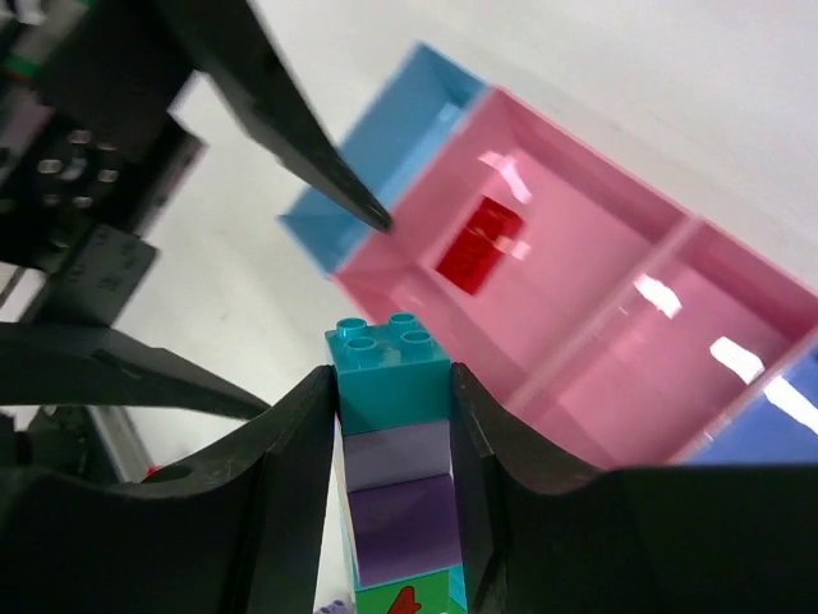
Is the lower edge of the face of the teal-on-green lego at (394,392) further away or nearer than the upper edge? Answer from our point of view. Further away.
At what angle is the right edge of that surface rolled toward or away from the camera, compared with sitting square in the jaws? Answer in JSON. {"direction": "away", "degrees": 14}
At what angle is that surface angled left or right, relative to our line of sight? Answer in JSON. {"direction": "right", "degrees": 14}
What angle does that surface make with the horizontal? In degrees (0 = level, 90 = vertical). 54°.
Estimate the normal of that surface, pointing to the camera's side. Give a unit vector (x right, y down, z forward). [0.24, 0.35, -0.91]
